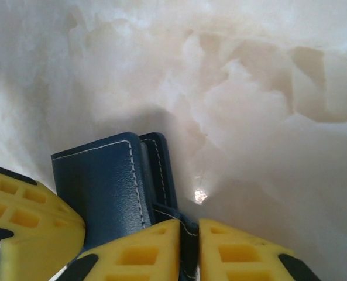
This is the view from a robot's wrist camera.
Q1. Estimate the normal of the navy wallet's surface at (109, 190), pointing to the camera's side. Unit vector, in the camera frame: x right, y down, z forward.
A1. (-0.58, 0.08, -0.81)

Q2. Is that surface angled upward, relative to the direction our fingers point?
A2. Yes

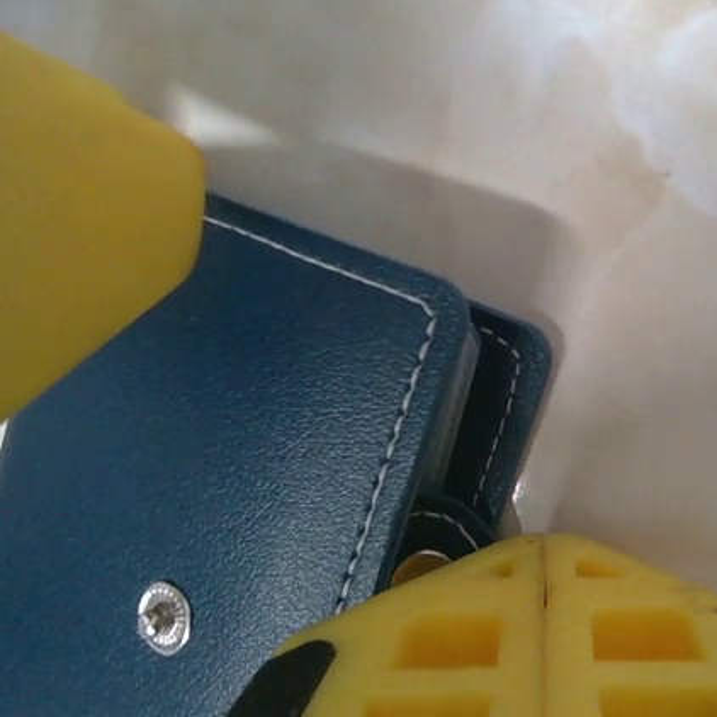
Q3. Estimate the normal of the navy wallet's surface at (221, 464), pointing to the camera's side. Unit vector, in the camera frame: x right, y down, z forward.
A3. (-0.53, 0.12, -0.84)

